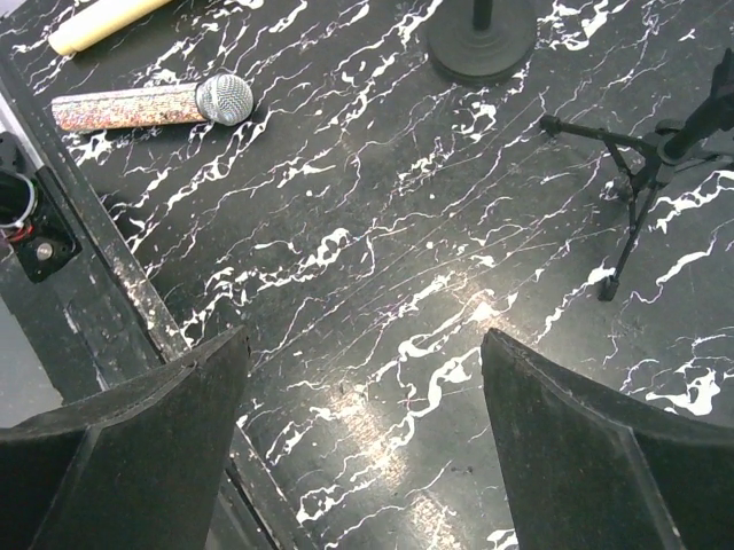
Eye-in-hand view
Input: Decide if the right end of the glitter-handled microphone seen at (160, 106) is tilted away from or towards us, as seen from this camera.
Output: towards
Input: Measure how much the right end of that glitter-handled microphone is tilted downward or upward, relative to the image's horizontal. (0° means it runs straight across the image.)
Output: 6 degrees up
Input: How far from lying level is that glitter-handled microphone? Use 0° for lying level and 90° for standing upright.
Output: 3 degrees
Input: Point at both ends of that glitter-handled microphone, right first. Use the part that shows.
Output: (252, 96) and (54, 117)
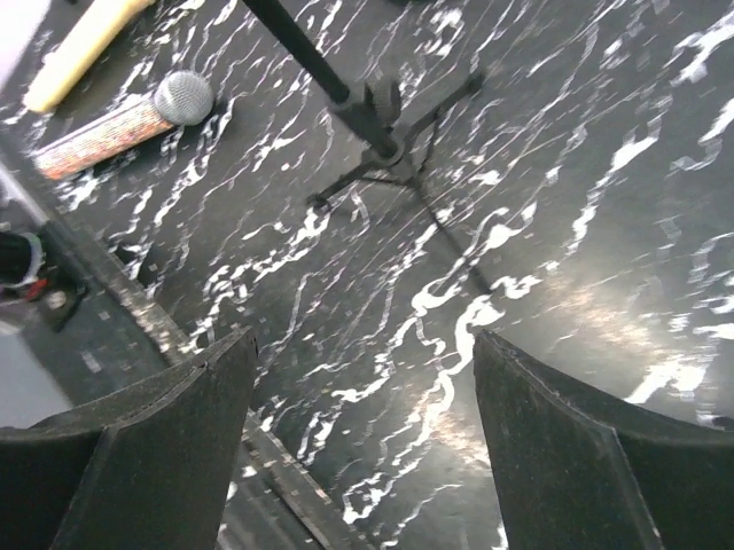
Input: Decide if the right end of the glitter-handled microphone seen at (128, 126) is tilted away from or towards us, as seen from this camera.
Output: towards
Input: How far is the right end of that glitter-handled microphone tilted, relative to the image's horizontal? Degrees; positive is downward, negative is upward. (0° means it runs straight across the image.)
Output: -26
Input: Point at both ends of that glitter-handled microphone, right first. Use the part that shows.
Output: (210, 86) and (38, 170)
